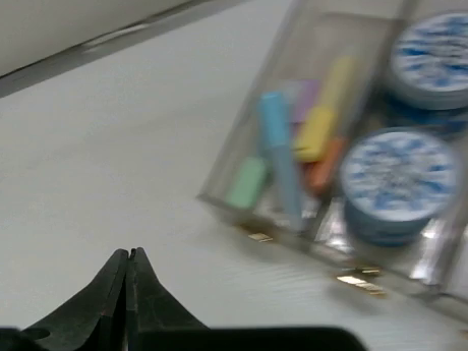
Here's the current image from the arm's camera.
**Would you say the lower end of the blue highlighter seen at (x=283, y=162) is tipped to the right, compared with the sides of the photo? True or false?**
true

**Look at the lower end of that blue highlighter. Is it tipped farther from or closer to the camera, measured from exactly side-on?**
closer to the camera

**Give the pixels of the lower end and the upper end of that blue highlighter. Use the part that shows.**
(x=296, y=232) and (x=268, y=92)

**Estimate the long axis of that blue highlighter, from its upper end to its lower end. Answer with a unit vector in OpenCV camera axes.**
x=0.15, y=0.92, z=-0.36

